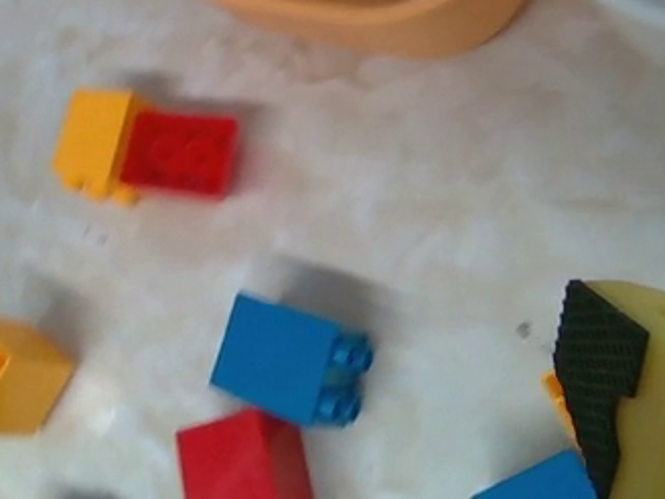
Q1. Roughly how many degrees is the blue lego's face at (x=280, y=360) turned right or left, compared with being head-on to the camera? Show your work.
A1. Normal (right, down, forward): x=-0.36, y=-0.19, z=-0.91
Result: 25° left.

